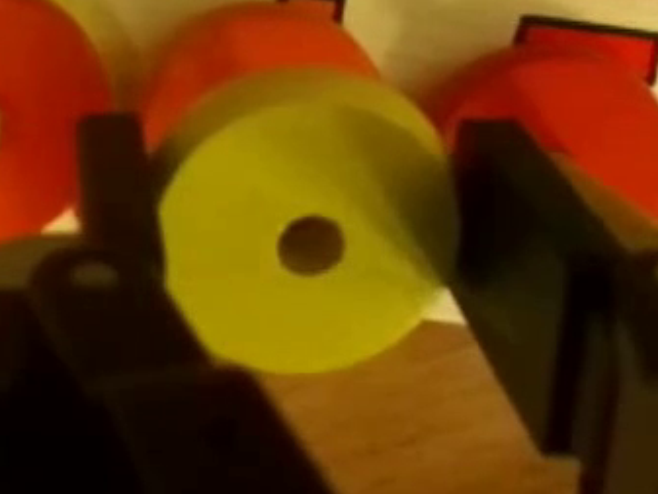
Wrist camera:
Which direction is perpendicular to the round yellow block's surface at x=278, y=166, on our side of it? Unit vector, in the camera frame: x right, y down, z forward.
x=0.15, y=0.37, z=-0.92

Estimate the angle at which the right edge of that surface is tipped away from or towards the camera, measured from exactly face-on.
away from the camera by 7°

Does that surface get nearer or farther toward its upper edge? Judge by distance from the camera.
nearer

